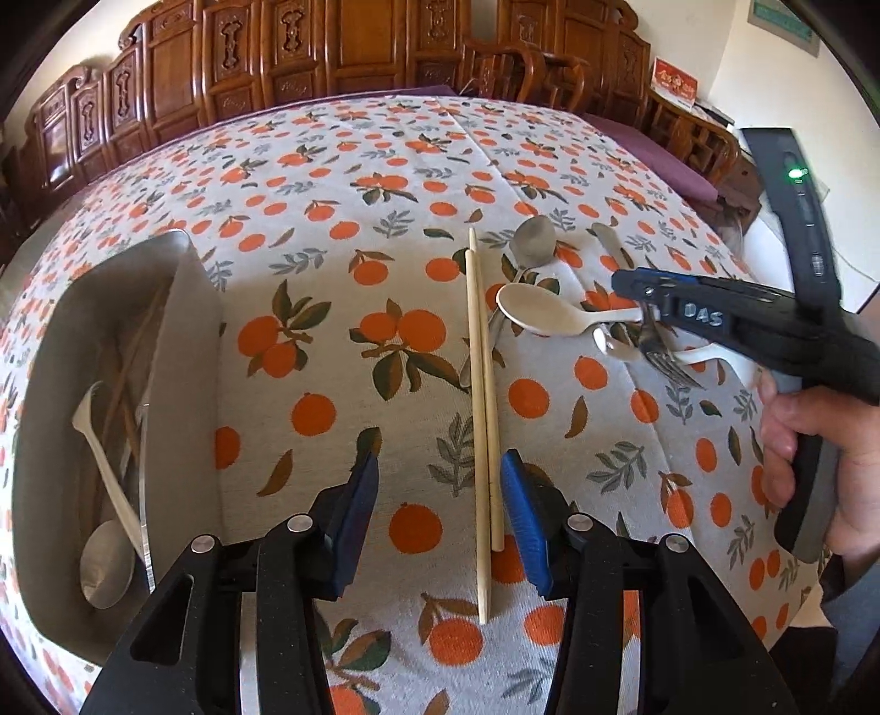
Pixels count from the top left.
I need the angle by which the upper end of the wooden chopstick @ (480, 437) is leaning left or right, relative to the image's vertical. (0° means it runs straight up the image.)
2 degrees left
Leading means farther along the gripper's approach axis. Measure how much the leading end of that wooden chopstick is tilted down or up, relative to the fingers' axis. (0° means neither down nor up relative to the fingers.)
45 degrees up
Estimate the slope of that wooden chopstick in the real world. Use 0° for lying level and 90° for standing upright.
1 degree
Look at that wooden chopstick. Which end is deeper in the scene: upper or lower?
the upper end
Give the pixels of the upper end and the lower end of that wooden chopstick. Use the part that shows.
(469, 248) and (483, 624)
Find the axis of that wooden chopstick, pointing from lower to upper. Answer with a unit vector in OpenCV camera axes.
(0.01, -0.84, 0.54)
